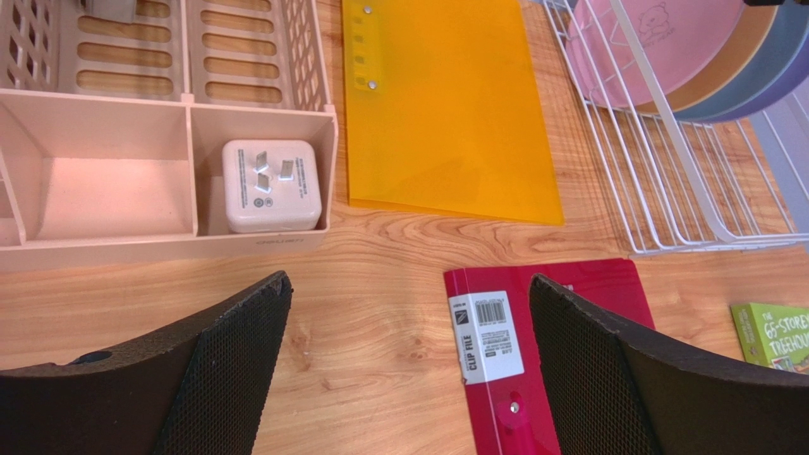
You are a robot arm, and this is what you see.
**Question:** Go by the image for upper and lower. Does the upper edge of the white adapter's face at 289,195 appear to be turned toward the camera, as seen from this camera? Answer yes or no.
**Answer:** no

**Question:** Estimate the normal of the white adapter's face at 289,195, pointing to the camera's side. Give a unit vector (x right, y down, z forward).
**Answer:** x=0.34, y=-0.27, z=-0.90

